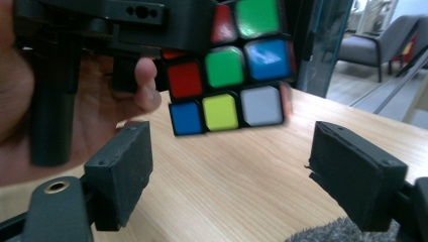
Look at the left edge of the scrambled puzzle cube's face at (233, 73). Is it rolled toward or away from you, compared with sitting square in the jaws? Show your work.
Normal (right, down, forward): (-0.19, 0.21, -0.96)
Line between the fingertips: (1.00, 0.01, 0.01)
Result: Away from me.
